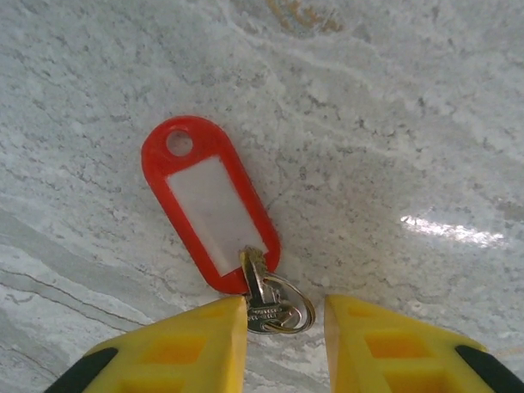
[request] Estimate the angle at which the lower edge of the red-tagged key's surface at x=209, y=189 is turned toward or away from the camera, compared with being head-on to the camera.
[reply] away from the camera by 28 degrees
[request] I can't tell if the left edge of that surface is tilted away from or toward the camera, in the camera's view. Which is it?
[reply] away from the camera
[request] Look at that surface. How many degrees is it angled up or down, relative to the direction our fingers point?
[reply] down by 1 degree
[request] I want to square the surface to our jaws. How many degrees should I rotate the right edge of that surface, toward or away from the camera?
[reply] turn it away from the camera by 4 degrees
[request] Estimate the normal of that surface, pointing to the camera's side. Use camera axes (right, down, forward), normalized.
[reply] (-0.12, 0.47, -0.88)
